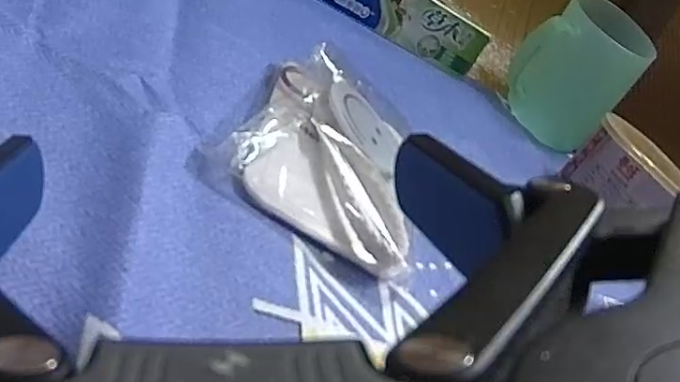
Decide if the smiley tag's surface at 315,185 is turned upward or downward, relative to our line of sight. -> Upward
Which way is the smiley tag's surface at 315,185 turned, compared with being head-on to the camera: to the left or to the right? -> To the right
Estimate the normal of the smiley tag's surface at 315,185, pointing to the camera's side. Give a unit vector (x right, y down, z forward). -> x=0.50, y=-0.59, z=-0.63
